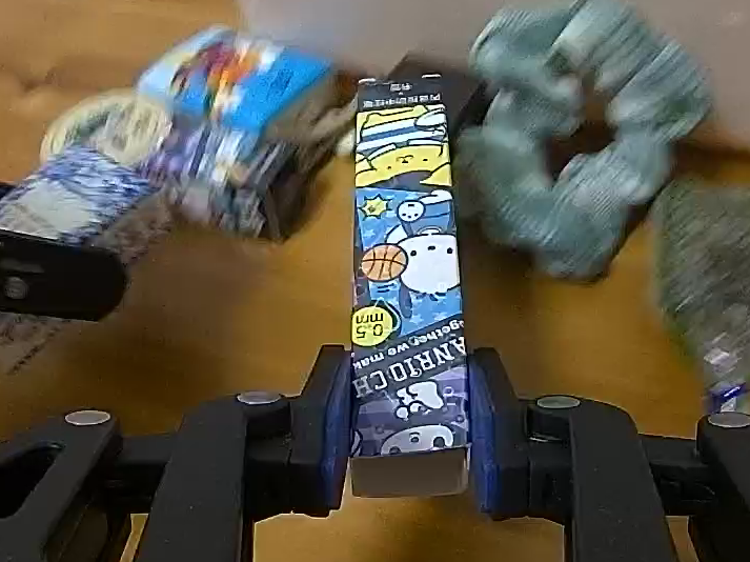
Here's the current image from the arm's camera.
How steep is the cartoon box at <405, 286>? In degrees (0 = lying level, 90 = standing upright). 1 degree
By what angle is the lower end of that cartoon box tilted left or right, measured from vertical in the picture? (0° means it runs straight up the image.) right by 3 degrees
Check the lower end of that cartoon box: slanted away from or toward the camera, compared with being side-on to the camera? toward the camera
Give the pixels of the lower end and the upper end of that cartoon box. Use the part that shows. <415, 495> and <395, 76>
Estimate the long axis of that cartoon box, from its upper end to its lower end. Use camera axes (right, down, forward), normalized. [0.01, 0.77, -0.63]
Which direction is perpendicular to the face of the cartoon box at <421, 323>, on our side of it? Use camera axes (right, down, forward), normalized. [-0.13, -0.63, -0.77]
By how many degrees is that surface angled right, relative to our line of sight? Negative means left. -6
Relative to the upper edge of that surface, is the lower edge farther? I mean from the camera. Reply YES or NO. NO
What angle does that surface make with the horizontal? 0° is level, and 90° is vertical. 3 degrees
